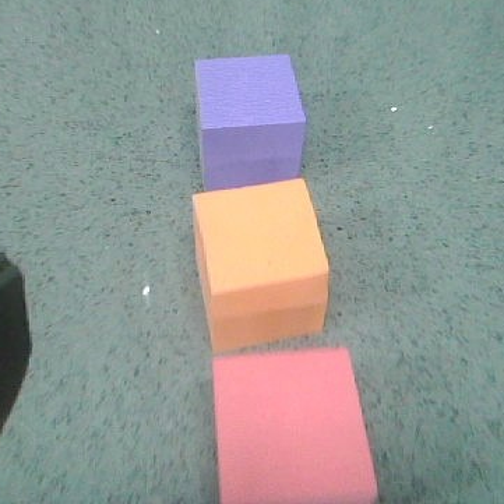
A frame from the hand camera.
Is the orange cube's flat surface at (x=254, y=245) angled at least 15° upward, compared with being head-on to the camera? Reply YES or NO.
YES
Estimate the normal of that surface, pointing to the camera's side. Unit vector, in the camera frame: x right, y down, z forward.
x=0.01, y=-0.56, z=-0.83
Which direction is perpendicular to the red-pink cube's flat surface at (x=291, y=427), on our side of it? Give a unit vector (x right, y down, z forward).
x=0.02, y=-0.55, z=-0.83
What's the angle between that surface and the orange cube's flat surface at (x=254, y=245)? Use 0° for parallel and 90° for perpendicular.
0°
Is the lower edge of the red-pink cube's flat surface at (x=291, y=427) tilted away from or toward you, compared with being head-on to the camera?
toward me
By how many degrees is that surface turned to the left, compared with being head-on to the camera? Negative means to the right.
-4
